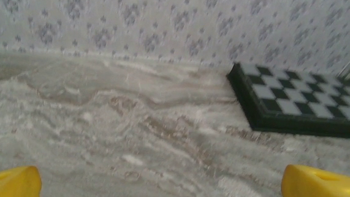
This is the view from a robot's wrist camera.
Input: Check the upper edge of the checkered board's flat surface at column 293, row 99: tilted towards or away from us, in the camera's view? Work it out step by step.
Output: Normal (right, down, forward): x=0.26, y=-0.71, z=-0.65
Result: Away.
